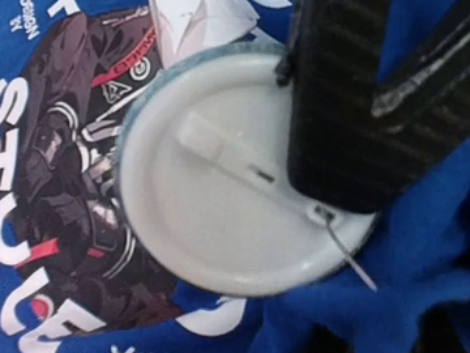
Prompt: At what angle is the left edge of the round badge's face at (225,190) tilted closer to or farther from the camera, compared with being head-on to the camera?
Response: 1 degree closer to the camera.

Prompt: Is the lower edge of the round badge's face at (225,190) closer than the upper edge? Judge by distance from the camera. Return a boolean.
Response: False

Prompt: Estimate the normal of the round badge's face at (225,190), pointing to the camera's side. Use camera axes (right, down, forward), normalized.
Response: (0.03, 0.38, -0.92)

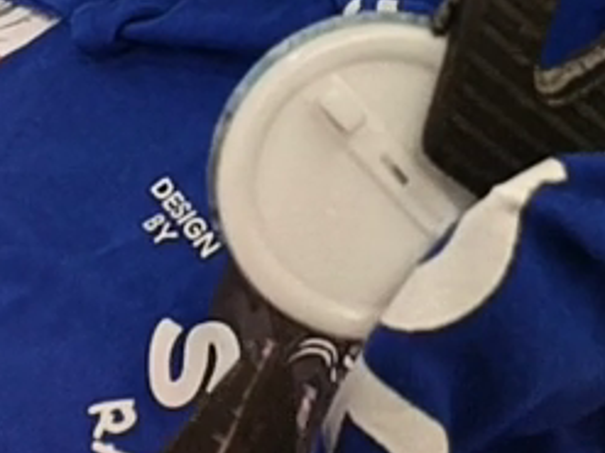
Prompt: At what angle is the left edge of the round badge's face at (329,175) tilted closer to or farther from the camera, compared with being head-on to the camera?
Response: 4 degrees closer to the camera.

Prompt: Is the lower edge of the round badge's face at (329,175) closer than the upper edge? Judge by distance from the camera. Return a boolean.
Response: False

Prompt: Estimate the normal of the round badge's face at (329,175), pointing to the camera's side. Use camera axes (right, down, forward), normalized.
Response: (0.04, 0.24, -0.97)

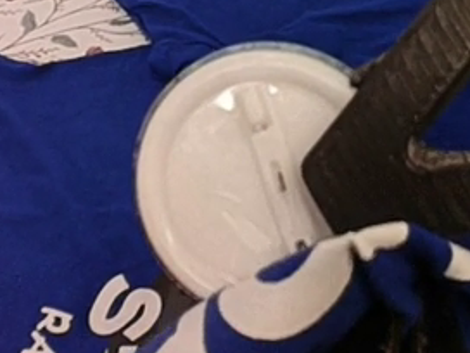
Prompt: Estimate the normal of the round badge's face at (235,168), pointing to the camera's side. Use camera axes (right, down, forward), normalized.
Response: (-0.26, 0.02, -0.97)

